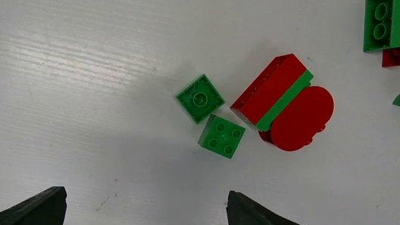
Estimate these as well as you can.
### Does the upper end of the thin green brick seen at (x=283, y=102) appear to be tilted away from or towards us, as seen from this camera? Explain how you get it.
Ends: upper (x=311, y=72); lower (x=258, y=128)
Axis, lower to upper (right, down, forward): (0.67, -0.74, 0.07)
Result: away

